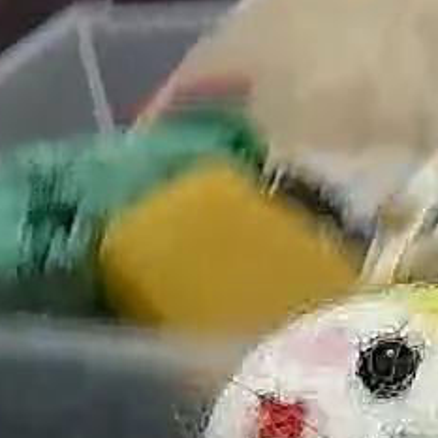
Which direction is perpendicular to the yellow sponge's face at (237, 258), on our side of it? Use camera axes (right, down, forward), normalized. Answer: [-0.02, -0.41, -0.91]
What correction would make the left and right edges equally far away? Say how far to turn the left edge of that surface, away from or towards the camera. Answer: Turn it towards the camera by 1°
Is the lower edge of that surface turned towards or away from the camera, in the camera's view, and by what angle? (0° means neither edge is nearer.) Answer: Towards by 22°
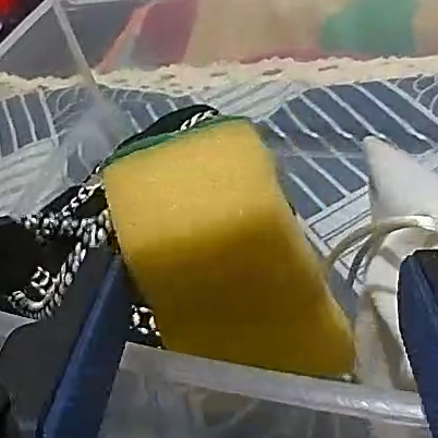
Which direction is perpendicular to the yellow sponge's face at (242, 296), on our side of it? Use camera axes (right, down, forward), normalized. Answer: [0.11, 0.56, -0.82]
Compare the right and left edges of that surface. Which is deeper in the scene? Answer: Right
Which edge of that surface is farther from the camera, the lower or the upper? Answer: Lower
